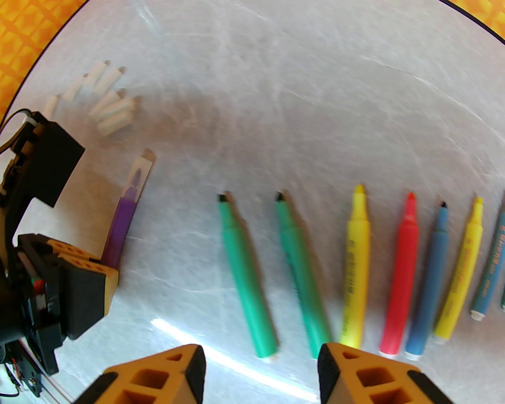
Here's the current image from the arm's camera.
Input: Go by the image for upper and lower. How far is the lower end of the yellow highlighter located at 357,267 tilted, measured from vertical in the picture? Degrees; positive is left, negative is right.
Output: 3
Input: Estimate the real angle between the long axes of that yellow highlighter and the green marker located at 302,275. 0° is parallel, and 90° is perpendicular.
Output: 20°
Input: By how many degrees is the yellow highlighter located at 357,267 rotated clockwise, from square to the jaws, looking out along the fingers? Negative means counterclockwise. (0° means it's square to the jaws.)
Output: 6
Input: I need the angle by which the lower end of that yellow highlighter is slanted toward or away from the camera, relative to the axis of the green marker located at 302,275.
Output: 7° toward
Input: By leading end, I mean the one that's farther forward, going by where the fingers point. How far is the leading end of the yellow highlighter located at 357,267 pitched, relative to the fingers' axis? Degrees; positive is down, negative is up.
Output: -53
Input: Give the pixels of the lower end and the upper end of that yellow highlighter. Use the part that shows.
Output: 348,348 and 358,184
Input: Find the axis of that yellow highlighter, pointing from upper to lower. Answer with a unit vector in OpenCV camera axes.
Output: x=-0.07, y=0.97, z=-0.22
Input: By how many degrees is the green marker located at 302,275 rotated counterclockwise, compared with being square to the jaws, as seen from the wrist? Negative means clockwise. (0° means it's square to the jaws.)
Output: 19
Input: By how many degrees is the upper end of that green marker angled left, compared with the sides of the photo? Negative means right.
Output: 16
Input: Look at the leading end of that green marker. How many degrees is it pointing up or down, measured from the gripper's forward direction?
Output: 53° up
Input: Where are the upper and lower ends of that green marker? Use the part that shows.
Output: 278,193 and 324,356
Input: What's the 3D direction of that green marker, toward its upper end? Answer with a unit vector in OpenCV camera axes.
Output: x=-0.27, y=-0.94, z=0.22
